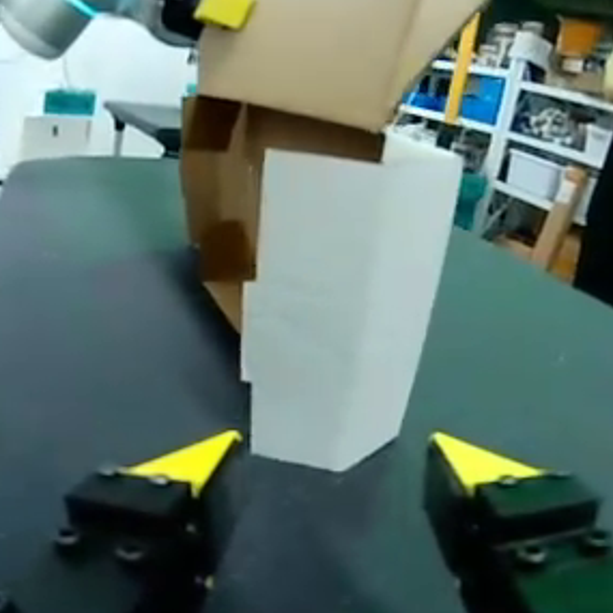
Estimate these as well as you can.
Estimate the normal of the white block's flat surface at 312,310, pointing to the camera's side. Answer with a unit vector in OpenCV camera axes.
x=-0.18, y=0.44, z=-0.88
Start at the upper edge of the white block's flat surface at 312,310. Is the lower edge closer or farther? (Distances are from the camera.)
farther
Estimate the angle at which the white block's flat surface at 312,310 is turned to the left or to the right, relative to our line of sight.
11 deg left
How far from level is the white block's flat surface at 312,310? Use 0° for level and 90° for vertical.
87 deg
